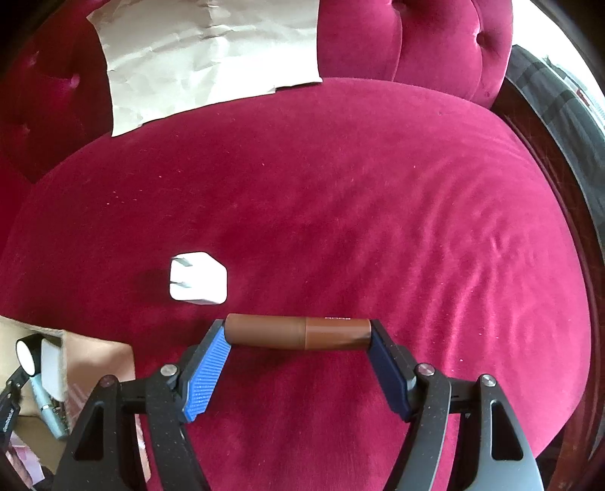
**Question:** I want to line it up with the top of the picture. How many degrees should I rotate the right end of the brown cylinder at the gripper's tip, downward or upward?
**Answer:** turn it up by 3 degrees

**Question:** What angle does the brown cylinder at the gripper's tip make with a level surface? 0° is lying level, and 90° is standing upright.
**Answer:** 2 degrees

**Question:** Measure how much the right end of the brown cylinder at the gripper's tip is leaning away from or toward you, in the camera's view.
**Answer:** toward by 3 degrees

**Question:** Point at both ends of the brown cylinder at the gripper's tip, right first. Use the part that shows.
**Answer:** column 371, row 335 and column 223, row 328

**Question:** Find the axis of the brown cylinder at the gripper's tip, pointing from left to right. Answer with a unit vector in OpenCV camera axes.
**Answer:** x=1.00, y=0.03, z=-0.04

